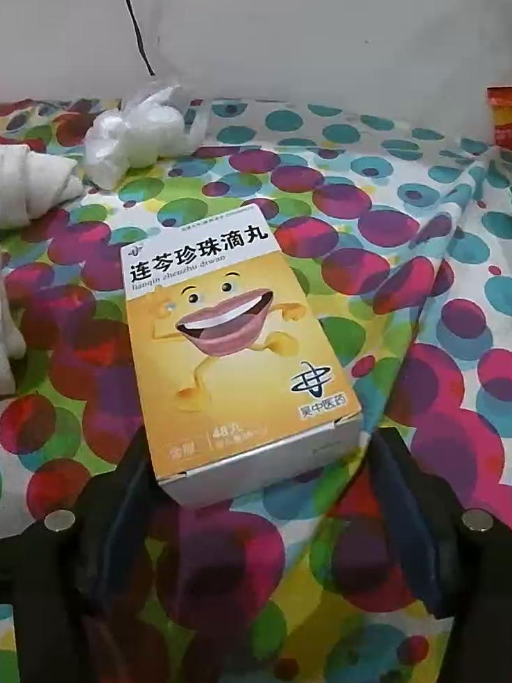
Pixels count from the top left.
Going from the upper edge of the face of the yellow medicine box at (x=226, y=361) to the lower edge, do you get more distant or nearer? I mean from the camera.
Nearer
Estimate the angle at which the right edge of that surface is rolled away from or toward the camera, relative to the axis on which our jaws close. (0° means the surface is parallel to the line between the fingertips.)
Toward the camera by 6°
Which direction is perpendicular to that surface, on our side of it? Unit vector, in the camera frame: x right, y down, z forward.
(-0.12, -0.57, -0.81)
